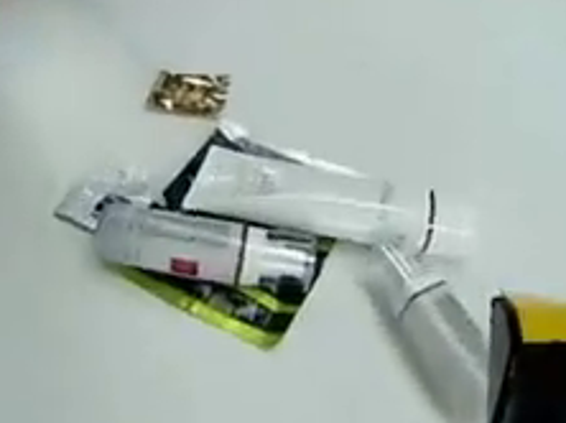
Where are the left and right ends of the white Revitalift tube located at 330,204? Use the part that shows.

191,172 and 469,230

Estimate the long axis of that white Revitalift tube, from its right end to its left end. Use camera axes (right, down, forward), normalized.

x=-0.96, y=-0.23, z=0.14

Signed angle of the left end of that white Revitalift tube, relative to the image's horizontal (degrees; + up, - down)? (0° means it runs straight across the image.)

12

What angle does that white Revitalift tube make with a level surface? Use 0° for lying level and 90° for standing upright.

3°

